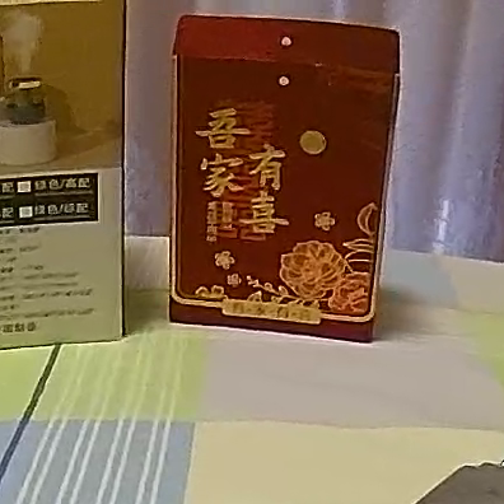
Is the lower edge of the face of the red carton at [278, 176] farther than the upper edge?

yes

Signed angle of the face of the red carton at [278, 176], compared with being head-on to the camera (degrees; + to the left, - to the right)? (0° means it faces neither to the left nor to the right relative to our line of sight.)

6

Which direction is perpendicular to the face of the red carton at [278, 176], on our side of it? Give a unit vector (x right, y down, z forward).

x=-0.12, y=0.27, z=-0.96

